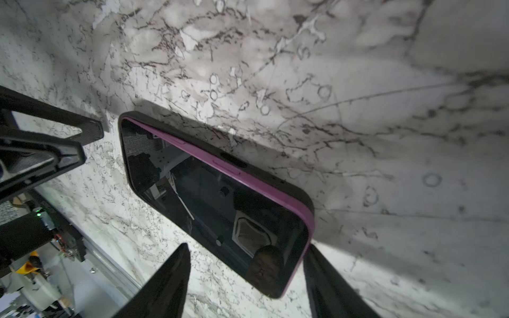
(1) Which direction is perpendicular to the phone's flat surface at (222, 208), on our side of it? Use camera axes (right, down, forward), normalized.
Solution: x=-0.43, y=0.34, z=-0.84
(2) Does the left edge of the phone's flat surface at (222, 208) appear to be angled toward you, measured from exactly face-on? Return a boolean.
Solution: False
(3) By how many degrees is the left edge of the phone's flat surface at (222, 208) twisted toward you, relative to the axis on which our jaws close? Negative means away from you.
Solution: -28
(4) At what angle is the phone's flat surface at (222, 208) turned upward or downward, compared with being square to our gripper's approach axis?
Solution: Upward by 6 degrees.
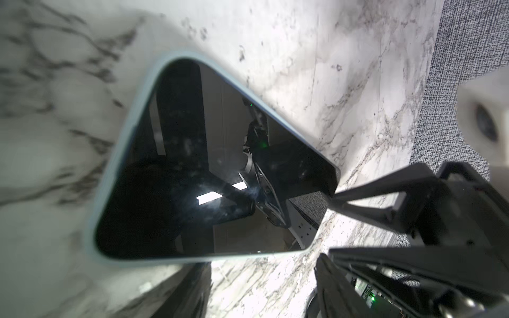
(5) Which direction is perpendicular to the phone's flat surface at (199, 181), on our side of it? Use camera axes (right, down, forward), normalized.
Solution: x=0.60, y=0.18, z=-0.78
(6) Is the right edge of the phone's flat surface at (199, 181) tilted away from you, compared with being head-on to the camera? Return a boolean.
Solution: True
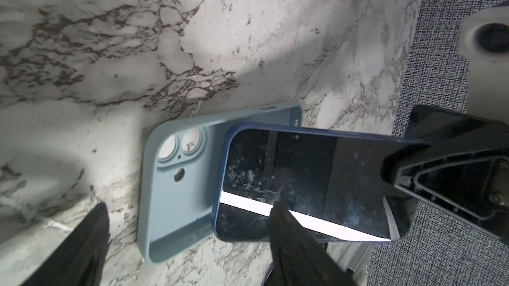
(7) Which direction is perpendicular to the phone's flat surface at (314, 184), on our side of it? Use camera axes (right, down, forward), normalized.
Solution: x=0.36, y=0.36, z=-0.86
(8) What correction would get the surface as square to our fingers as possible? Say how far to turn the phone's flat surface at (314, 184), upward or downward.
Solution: Turn it downward by 18 degrees.
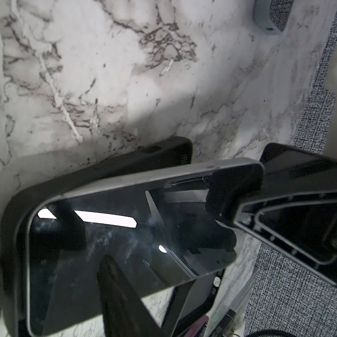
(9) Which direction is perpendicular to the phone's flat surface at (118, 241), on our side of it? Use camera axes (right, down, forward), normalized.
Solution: x=0.78, y=0.32, z=-0.54
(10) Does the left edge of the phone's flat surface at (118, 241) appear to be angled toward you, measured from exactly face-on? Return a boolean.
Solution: True
